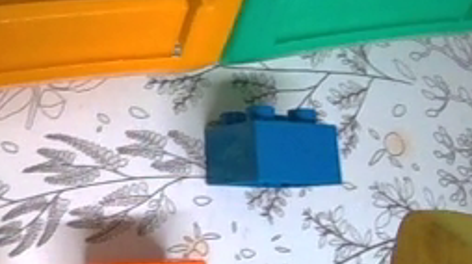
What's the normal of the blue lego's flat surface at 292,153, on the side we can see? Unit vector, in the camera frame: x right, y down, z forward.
(0.53, -0.09, -0.84)

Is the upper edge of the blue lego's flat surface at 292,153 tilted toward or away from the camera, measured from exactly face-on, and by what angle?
Away from the camera by 5 degrees

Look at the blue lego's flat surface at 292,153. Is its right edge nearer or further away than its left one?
Further away

